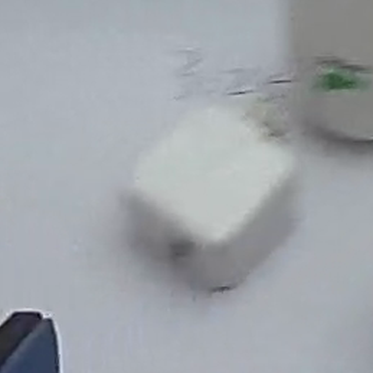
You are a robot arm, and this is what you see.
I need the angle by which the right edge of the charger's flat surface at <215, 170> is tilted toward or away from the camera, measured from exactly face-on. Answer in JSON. {"direction": "toward", "degrees": 6}
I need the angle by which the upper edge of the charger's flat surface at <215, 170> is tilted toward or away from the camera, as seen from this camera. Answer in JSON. {"direction": "away", "degrees": 35}
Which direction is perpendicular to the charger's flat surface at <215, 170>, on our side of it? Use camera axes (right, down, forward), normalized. (-0.11, -0.56, -0.82)
